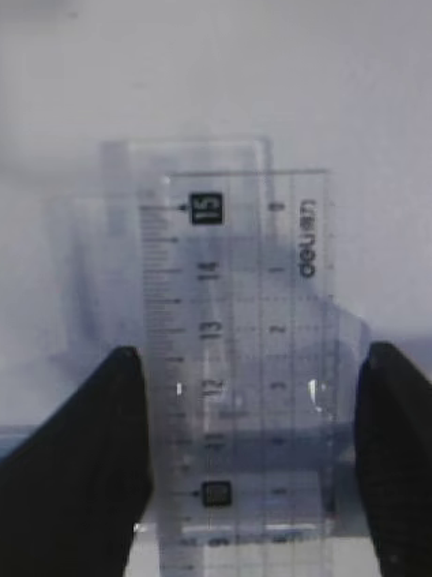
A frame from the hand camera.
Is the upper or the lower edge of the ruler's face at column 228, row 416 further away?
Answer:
Lower.
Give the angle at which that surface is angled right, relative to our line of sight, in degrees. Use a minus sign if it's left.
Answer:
3
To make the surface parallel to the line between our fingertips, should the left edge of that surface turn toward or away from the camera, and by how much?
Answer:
Turn it away from the camera by 3°.
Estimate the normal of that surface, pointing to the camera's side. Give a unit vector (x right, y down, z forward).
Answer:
(0.03, 0.35, -0.94)
